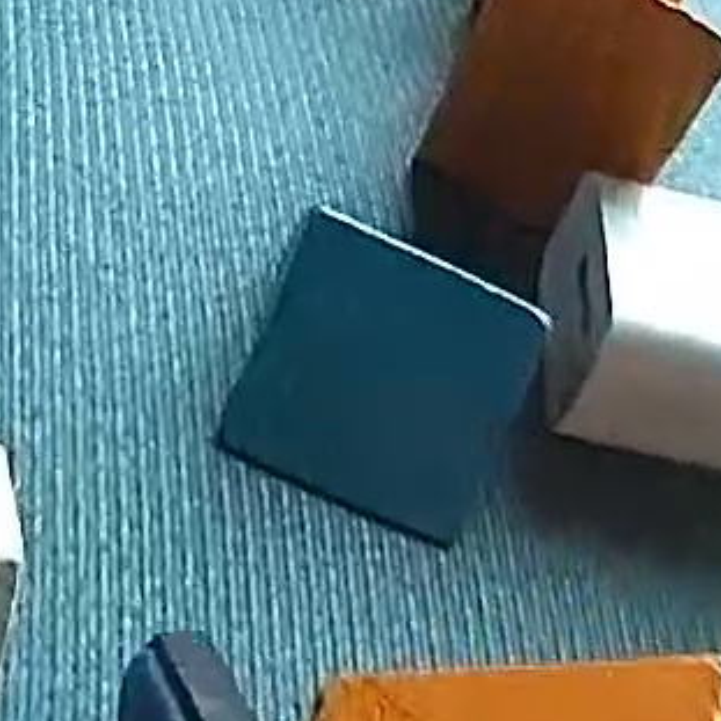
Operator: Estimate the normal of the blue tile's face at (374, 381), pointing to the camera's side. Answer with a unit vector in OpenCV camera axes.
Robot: x=0.10, y=0.11, z=-0.99
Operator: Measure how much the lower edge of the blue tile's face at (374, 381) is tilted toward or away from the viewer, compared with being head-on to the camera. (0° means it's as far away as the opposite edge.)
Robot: 7° away from the viewer
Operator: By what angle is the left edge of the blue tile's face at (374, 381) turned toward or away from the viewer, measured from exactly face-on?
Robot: 6° toward the viewer
